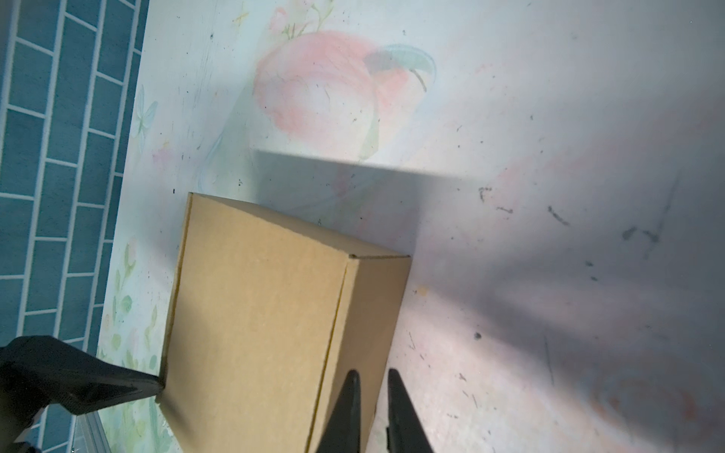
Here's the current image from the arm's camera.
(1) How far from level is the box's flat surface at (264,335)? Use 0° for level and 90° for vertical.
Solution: 3 degrees.
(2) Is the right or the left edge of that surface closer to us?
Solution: Right.
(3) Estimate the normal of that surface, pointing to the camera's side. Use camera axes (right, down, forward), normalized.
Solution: x=-0.53, y=-0.09, z=-0.84
